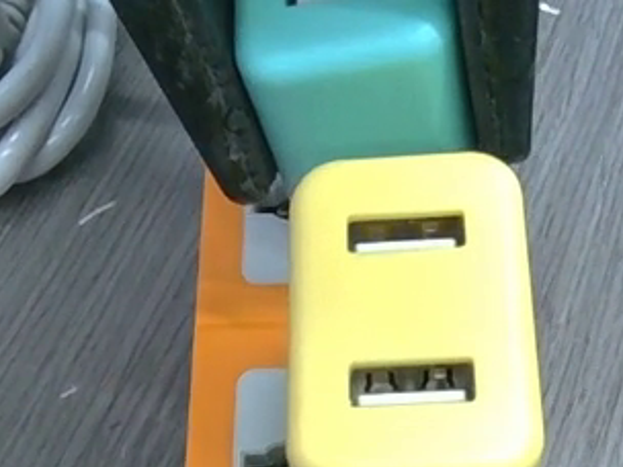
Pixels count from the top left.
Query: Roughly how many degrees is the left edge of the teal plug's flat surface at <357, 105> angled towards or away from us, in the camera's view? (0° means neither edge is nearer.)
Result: Away by 2°
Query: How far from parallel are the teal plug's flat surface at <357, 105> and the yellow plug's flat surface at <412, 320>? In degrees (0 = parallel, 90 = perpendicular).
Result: 80°
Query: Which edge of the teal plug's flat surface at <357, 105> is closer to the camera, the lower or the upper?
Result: Upper
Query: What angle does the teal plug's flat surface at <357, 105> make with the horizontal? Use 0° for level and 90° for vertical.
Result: 86°
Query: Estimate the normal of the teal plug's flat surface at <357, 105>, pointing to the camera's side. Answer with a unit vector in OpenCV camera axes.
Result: x=-0.06, y=0.70, z=-0.71
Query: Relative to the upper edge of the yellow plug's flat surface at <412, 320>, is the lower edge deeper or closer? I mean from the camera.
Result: Closer
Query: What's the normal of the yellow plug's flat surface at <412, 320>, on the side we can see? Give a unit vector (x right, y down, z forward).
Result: x=-0.12, y=-0.58, z=-0.81
